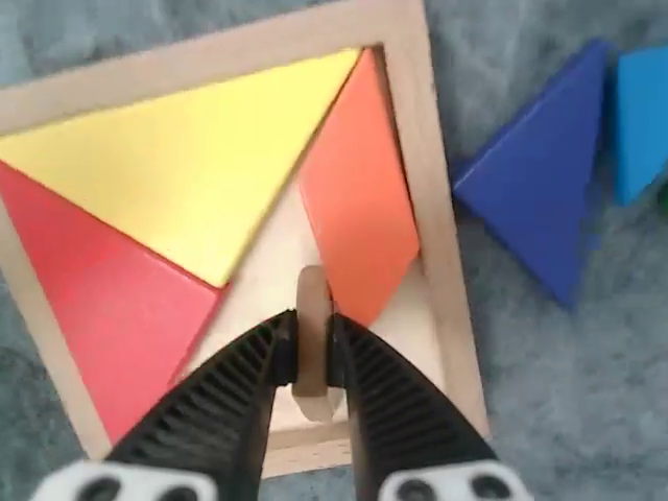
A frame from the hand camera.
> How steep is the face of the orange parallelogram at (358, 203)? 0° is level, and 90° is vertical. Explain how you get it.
Normal (right, down, forward): x=-0.02, y=0.31, z=-0.95
Up: x=-0.06, y=0.31, z=-0.95
Result: 2 degrees
